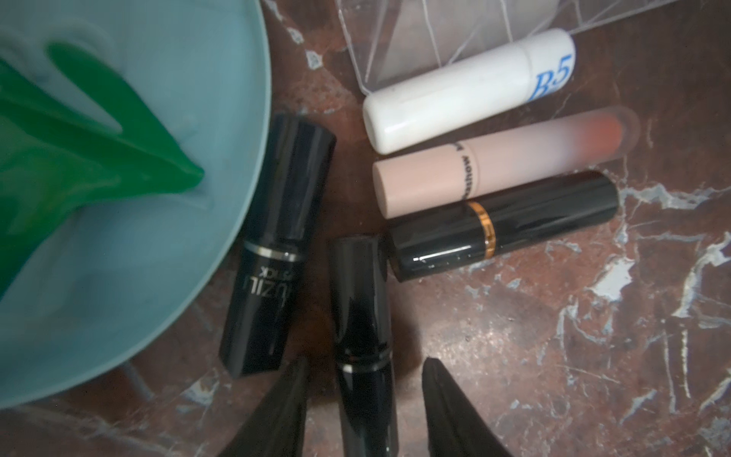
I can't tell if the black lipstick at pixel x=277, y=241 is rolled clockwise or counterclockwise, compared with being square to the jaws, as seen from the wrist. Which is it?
clockwise

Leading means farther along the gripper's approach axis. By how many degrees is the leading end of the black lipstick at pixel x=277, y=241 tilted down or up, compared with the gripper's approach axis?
up by 62°

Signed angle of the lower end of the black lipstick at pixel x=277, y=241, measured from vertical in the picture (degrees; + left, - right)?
14

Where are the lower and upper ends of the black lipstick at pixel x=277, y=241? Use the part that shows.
x=243, y=377 and x=307, y=120

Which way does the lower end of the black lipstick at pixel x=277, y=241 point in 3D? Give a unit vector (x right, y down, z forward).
[-0.25, 0.97, -0.01]

